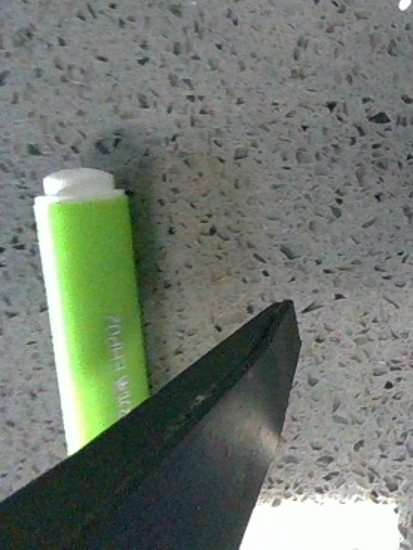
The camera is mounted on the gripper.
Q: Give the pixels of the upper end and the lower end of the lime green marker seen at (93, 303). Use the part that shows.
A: (80, 169) and (107, 443)
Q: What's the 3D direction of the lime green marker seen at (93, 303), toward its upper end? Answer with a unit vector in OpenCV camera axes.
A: (-0.09, -0.98, -0.18)
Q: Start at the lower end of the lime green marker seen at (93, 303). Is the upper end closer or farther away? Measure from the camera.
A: Closer.
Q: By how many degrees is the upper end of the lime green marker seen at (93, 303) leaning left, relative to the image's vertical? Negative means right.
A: 6
